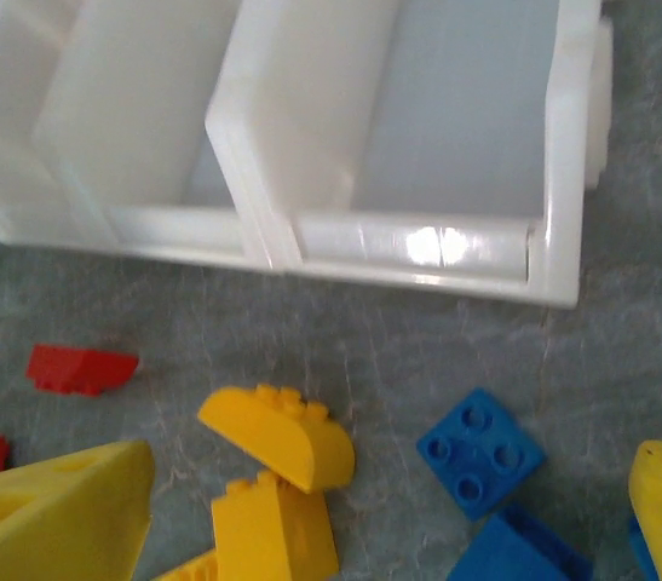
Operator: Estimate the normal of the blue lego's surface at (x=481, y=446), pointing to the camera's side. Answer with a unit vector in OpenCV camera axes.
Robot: x=-0.53, y=-0.30, z=-0.79
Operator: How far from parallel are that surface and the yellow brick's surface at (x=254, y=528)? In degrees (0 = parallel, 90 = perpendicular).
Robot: 1°.
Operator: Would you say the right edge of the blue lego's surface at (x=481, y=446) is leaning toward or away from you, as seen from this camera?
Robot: Toward.
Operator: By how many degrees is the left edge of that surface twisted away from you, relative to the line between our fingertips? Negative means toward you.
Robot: 25
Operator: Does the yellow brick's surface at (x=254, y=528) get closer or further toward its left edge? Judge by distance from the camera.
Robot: Further.
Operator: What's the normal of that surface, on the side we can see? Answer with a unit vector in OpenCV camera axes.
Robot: x=-0.53, y=-0.28, z=-0.80
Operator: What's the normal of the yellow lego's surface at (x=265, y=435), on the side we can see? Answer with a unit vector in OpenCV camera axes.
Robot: x=-0.52, y=-0.28, z=-0.81
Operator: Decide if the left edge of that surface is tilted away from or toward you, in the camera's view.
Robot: Away.
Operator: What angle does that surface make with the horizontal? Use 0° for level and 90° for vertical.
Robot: 2°.
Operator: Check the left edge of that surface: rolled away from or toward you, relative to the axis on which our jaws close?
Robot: Away.
